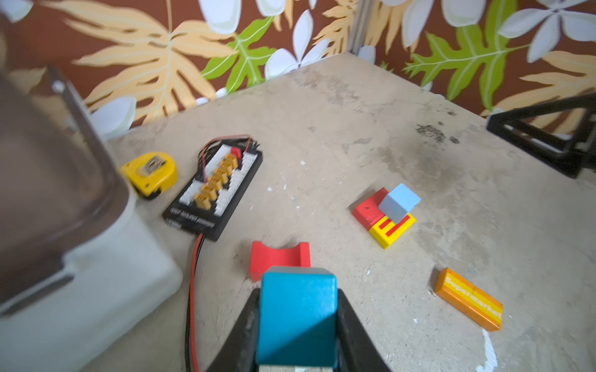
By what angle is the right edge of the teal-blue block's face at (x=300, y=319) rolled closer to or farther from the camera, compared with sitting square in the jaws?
Farther by 1°.

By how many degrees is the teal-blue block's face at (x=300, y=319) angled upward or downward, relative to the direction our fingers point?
Up by 40°.

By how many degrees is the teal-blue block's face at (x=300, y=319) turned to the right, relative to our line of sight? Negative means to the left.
3

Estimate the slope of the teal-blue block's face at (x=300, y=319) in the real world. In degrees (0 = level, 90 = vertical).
26°.

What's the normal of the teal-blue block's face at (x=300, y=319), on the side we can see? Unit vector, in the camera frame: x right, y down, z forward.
[0.03, -0.22, -0.97]

